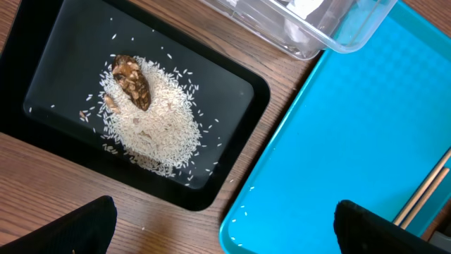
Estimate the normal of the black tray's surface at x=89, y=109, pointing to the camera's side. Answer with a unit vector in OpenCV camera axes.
[0.10, 0.21, -0.97]
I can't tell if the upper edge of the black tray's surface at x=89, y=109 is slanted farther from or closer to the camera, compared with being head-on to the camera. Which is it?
Closer to the camera.
